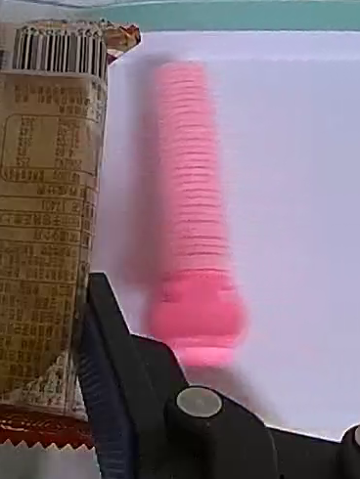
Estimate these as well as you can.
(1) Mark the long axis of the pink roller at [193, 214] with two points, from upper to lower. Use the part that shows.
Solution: [177, 61] and [201, 367]
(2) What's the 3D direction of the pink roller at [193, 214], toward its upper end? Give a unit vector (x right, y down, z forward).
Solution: x=-0.06, y=-0.90, z=0.43
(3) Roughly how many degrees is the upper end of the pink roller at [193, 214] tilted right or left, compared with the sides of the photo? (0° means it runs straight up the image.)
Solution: Left by 4 degrees
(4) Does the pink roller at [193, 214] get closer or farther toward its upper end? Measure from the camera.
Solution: Farther
